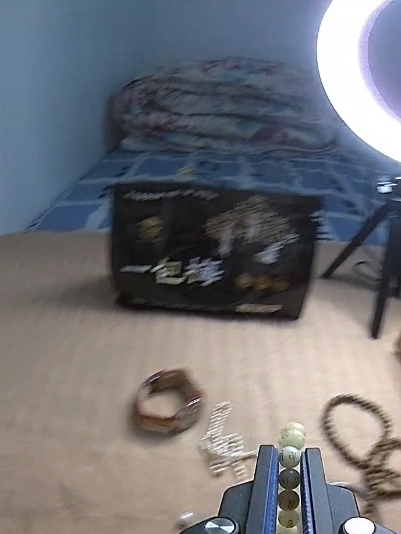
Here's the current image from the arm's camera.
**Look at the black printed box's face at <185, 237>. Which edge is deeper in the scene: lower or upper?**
Lower

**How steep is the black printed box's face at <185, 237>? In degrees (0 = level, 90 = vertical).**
74°

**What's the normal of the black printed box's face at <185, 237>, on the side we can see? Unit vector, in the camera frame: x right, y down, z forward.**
[-0.08, 0.27, -0.96]

